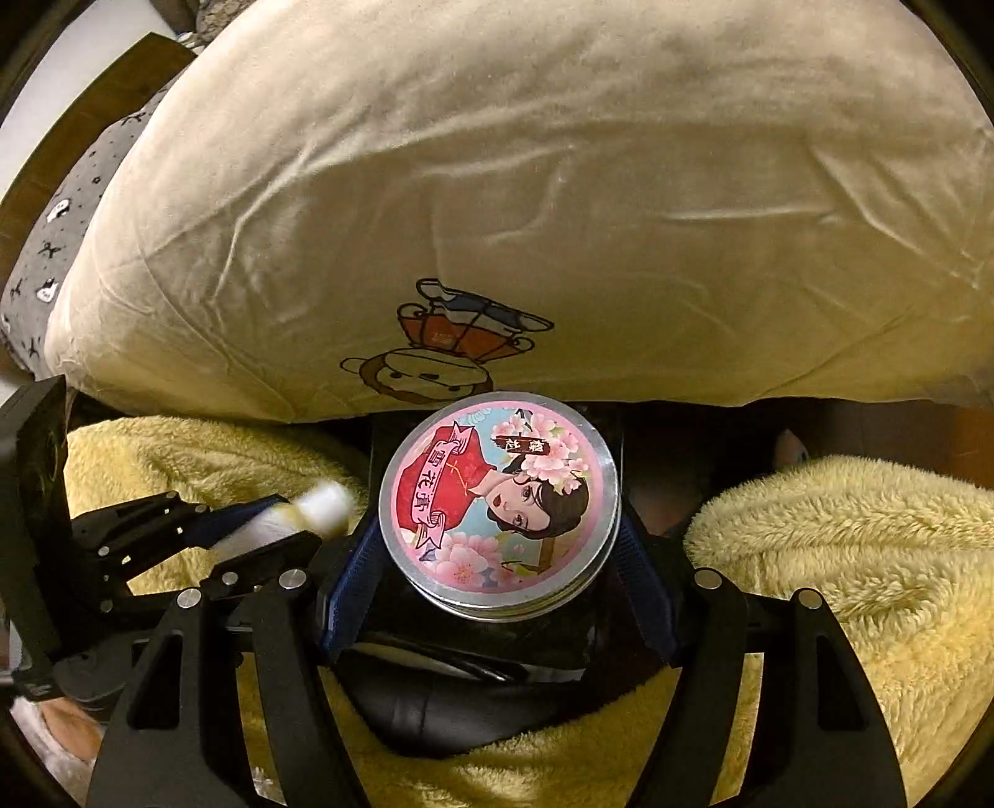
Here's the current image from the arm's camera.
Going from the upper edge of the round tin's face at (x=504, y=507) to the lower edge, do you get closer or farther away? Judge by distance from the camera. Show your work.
Normal (right, down, forward): x=-0.14, y=-0.60, z=-0.79
Result: closer
